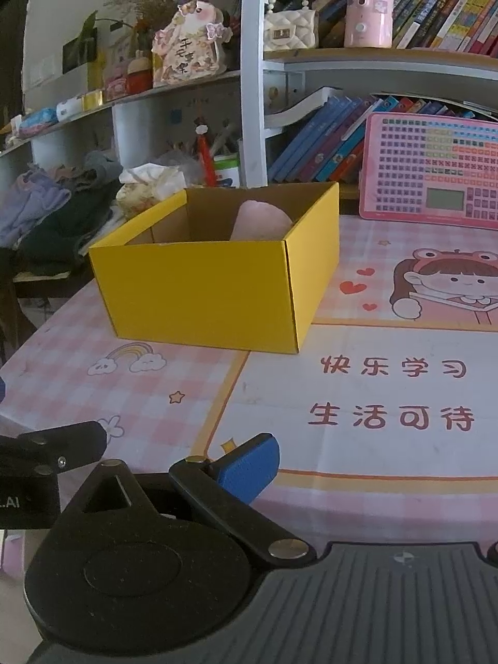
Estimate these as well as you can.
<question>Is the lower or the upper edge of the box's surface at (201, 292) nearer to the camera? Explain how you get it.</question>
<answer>Normal (right, down, forward): (-0.35, 0.58, -0.73)
Result: upper</answer>
